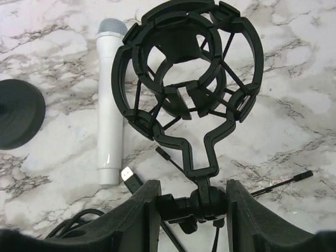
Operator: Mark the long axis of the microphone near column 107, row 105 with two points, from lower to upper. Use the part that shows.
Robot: column 110, row 185 and column 104, row 17
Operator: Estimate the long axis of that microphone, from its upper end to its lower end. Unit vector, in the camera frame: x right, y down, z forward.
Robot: [0.06, 0.97, -0.23]
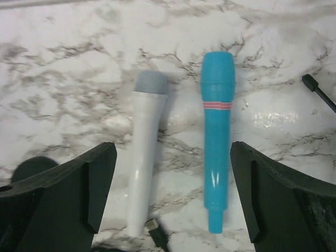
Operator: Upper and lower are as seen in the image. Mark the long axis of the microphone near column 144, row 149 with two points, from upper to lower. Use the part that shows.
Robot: column 152, row 70 and column 135, row 237
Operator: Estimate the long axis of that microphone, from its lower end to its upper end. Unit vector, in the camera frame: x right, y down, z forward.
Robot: [0.12, -0.97, -0.21]
